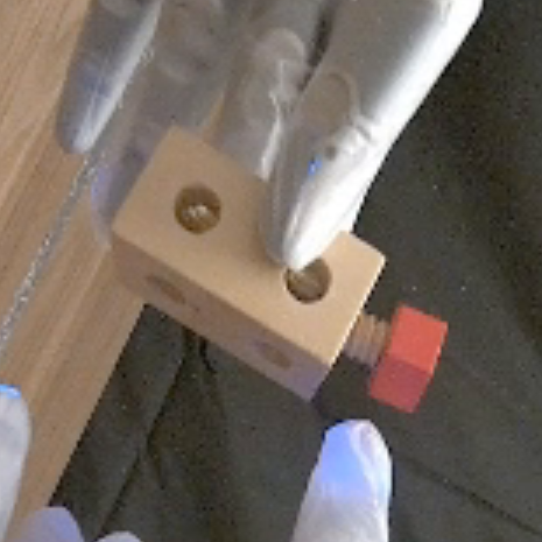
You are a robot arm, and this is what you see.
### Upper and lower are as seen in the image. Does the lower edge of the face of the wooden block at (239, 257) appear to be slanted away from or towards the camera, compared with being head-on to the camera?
Towards

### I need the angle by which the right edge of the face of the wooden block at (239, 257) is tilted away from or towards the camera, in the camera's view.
Away by 7 deg

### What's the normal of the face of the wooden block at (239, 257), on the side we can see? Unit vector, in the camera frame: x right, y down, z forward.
x=0.16, y=-0.39, z=-0.91

